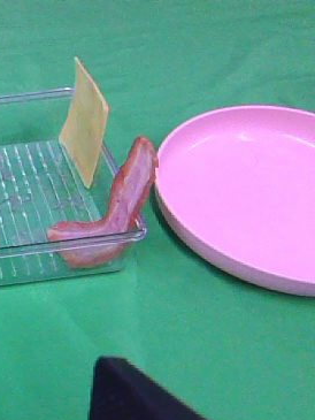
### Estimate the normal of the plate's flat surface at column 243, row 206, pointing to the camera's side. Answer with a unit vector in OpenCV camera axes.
x=0.23, y=-0.69, z=-0.69

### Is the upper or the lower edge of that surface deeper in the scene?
The upper edge

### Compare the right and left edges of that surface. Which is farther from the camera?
The right edge

